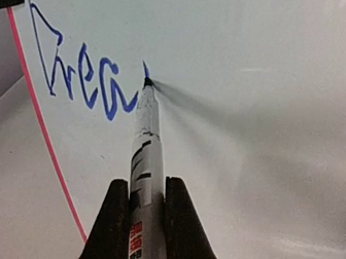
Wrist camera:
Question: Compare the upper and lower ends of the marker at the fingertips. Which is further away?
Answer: upper

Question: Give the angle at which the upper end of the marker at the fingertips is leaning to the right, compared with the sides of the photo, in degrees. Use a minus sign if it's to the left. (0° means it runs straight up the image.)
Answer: 0

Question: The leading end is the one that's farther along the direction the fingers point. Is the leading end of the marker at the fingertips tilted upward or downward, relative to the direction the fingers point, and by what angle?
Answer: 9 deg down

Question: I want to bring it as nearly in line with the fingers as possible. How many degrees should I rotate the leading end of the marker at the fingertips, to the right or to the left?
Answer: 0 deg

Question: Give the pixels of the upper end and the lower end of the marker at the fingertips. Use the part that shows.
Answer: (147, 77) and (146, 258)

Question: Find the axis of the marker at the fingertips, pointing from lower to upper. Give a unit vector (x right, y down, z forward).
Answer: (-0.06, -0.59, 0.80)

